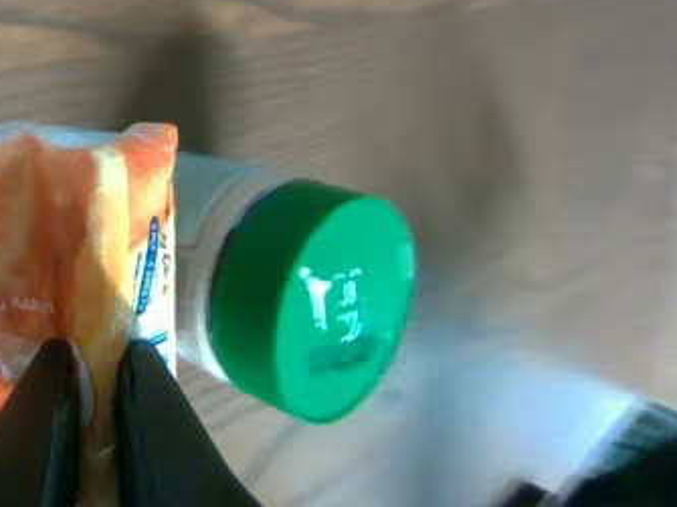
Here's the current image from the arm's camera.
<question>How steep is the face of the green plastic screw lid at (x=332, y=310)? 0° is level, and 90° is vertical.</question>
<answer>1°.</answer>
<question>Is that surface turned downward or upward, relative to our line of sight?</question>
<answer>Down.</answer>
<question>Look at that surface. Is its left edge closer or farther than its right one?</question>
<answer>Closer.</answer>
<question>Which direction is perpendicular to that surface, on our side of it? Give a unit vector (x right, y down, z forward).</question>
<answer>[0.81, 0.24, -0.54]</answer>
